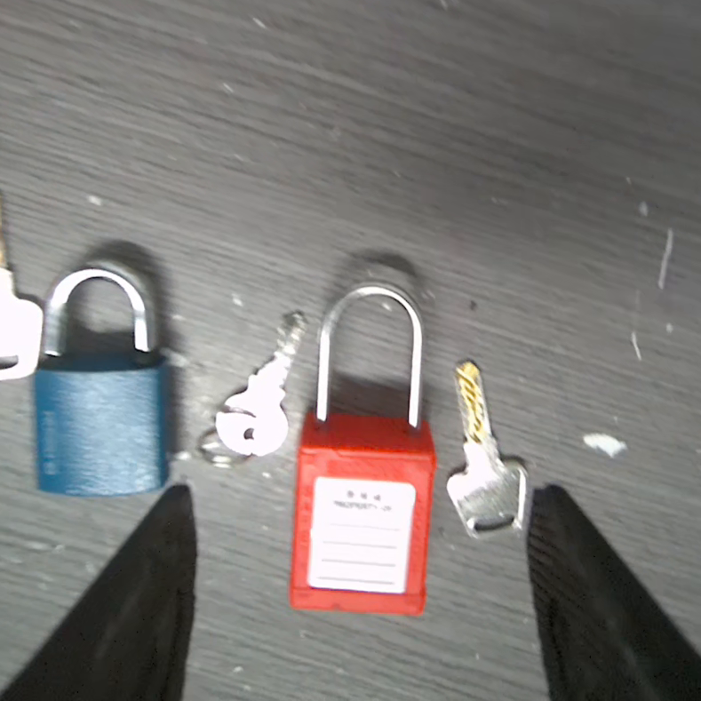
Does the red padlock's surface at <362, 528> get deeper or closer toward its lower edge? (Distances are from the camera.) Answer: deeper
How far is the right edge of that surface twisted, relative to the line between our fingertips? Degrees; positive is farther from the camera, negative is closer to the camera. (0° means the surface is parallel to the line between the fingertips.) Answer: 0
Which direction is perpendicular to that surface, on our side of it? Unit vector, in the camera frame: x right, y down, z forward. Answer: [-0.01, 0.35, -0.94]
